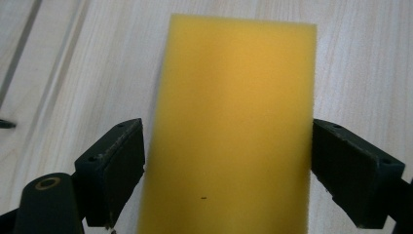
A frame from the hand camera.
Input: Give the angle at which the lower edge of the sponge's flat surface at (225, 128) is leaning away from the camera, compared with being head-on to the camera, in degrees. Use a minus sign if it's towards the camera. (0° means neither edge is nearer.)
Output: -6
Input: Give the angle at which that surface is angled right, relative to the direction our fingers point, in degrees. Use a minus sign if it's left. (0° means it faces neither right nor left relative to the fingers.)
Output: -3
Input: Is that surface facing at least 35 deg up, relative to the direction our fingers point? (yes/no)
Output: No.
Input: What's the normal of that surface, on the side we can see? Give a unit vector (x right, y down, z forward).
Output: x=-0.04, y=-0.16, z=-0.99
